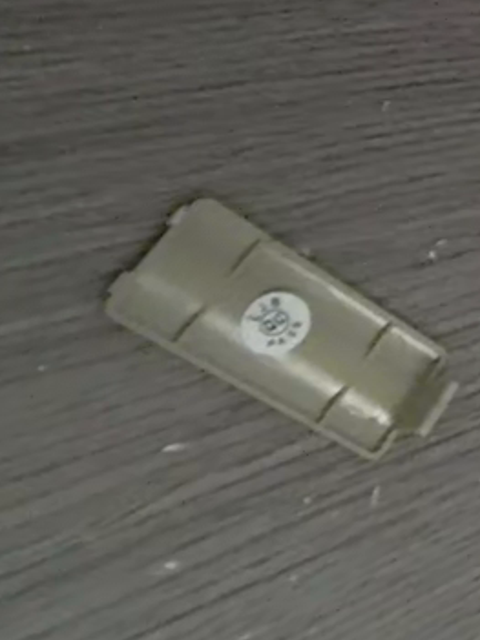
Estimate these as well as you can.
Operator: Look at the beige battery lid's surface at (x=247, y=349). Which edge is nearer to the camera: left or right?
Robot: The left edge.
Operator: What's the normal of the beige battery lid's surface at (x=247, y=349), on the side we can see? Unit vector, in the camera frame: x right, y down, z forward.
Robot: x=0.39, y=0.01, z=-0.92
